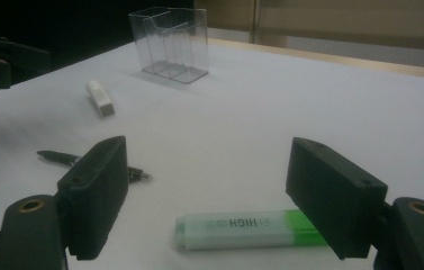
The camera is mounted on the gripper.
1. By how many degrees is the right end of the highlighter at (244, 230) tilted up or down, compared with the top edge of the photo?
Up by 3 degrees
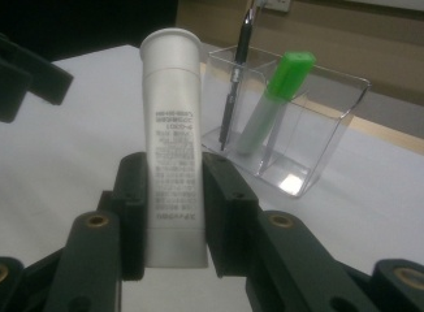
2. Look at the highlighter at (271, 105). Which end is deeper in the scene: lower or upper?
The lower end
